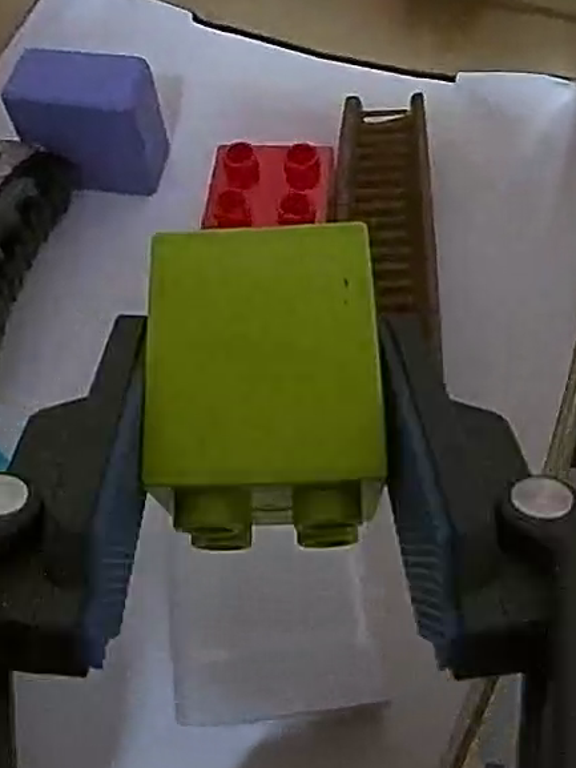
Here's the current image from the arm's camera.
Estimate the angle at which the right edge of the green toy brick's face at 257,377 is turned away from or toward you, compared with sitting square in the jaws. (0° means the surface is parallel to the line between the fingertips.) toward me by 4 degrees
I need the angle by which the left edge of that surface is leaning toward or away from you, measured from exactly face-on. away from me by 4 degrees
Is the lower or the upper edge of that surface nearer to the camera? the lower edge
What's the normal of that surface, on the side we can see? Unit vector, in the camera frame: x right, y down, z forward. (-0.03, -0.25, -0.97)
